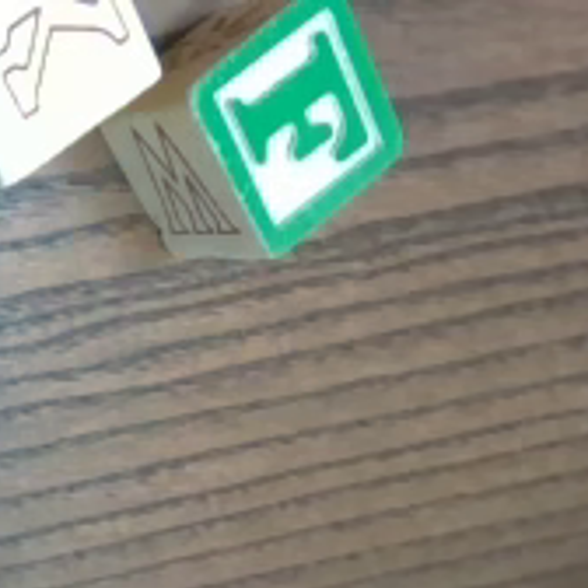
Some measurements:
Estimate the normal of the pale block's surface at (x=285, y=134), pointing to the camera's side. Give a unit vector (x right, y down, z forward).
(0.58, 0.07, -0.81)
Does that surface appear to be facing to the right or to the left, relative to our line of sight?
right
